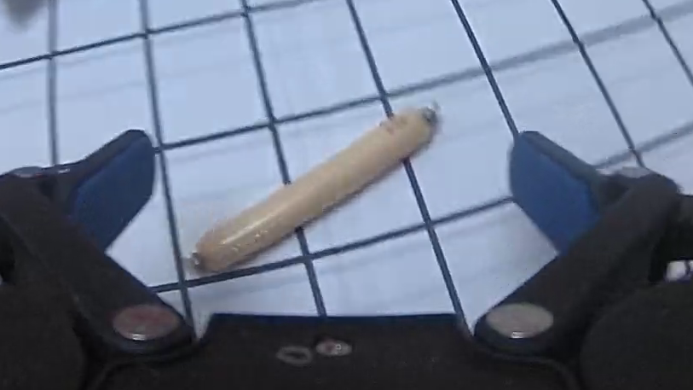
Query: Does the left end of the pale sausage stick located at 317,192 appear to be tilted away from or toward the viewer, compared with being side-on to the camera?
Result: Toward.
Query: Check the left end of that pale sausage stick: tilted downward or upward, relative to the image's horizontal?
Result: Down.
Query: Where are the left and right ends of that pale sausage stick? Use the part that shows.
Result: 194,268 and 437,110
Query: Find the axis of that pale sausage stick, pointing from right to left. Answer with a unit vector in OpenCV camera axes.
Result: (-0.81, 0.55, -0.19)
